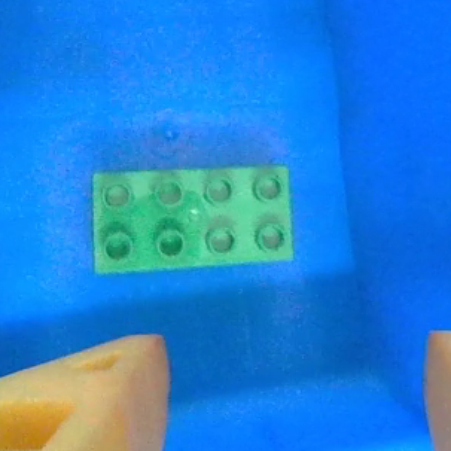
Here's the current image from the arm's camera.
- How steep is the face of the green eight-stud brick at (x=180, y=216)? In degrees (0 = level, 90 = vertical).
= 3 degrees.
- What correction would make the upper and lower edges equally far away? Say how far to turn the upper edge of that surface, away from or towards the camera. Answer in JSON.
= {"turn": "away", "degrees": 2}
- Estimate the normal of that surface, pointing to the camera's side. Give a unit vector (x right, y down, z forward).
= [0.11, 0.05, -0.99]
